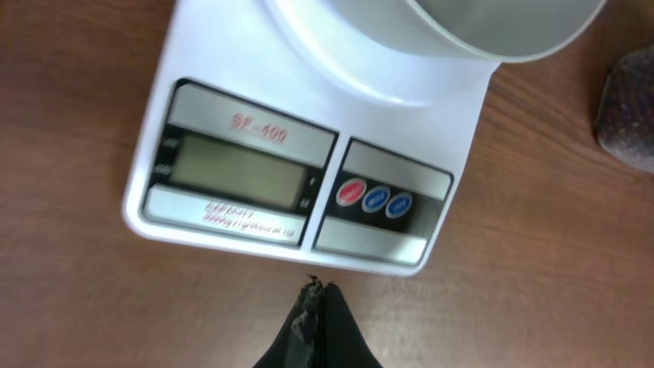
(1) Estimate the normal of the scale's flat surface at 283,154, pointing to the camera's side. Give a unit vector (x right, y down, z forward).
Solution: [0.38, 0.24, -0.89]
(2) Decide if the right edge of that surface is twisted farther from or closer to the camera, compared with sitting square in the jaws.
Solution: Farther
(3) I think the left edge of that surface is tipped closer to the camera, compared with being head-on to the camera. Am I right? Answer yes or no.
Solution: Yes
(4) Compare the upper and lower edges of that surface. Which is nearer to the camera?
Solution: Upper
